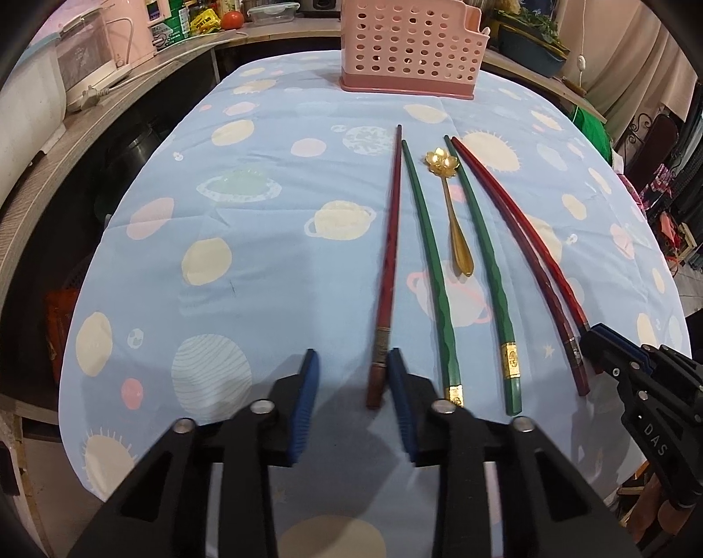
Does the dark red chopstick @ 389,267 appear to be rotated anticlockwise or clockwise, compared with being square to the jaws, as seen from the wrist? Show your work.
Ends: upper 399,125; lower 372,410
Axis, lower to upper (right, down, forward): (0.15, -0.87, 0.47)
Fingers: (-0.01, -0.24, 0.97)
Result: clockwise
